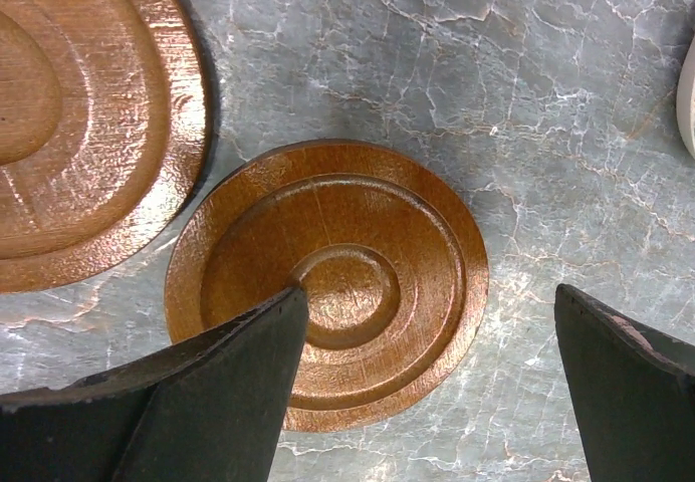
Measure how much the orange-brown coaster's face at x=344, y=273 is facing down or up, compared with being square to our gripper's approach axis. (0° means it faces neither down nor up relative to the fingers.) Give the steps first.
Normal (right, down, forward): [0.08, 0.27, -0.96]
Fingers: [0.12, -0.77, 0.63]
Result: 34° up

